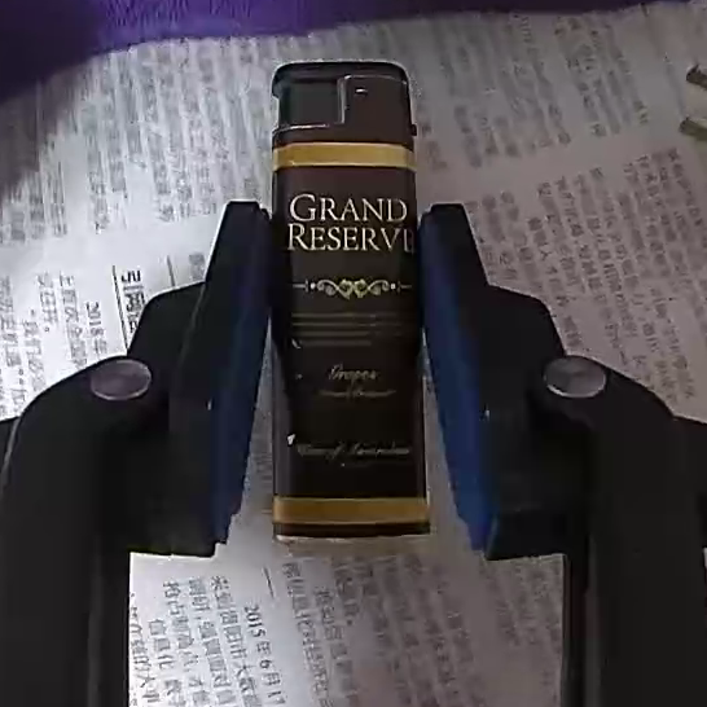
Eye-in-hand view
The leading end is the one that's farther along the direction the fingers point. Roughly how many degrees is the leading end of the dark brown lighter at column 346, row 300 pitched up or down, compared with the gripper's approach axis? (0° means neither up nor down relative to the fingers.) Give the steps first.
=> Ends: upper column 339, row 62; lower column 354, row 536
Axis, lower to upper (right, down, forward): [-0.03, -1.00, 0.07]
Fingers: [-0.02, -0.63, 0.78]
Result: Up by 47°.
